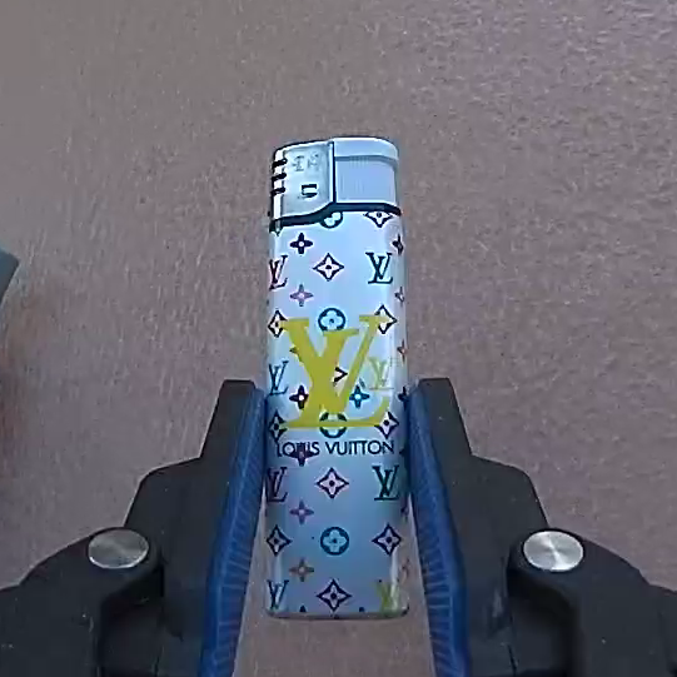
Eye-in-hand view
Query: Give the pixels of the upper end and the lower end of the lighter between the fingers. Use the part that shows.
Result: 331,138 and 333,618
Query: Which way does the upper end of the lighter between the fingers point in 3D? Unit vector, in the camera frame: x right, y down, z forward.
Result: x=-0.01, y=-0.95, z=0.32
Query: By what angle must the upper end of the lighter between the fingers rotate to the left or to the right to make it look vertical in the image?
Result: 0°
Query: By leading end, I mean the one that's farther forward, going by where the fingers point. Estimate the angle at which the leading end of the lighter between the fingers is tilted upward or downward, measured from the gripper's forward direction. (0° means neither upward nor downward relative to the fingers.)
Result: 46° upward
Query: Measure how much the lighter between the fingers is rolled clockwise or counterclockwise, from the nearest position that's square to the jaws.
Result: 0°
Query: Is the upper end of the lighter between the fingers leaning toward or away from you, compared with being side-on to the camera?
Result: away from me
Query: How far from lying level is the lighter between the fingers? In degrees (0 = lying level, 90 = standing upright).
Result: 1°
